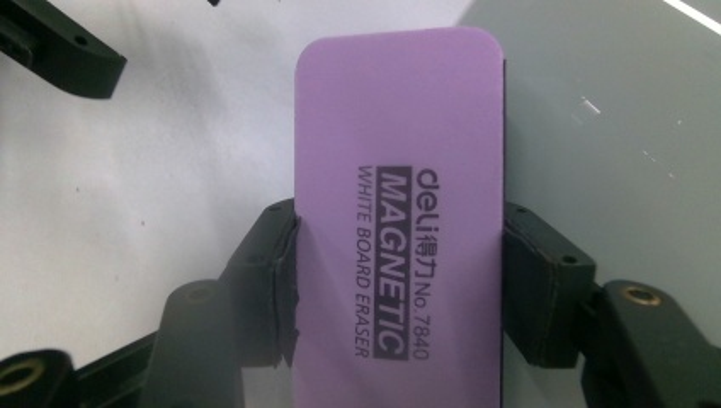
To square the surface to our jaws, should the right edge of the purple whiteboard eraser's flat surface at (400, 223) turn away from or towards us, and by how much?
Turn it away from us by 10°
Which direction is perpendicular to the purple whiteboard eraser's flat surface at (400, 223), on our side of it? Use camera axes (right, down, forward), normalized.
(-0.17, -0.02, -0.99)
